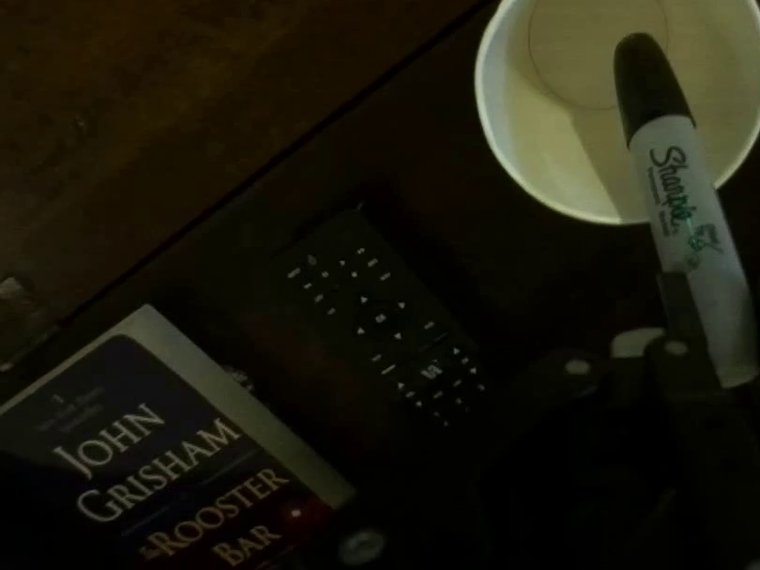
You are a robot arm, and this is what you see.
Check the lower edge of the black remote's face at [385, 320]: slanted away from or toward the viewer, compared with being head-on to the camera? Away from the viewer
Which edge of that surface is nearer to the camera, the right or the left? The right edge
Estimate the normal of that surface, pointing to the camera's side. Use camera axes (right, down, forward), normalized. x=-0.24, y=0.47, z=-0.85
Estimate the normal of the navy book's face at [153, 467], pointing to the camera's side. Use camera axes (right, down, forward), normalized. x=-0.19, y=0.45, z=-0.87
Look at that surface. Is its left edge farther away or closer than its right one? Farther away
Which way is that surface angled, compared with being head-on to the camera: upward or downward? Downward
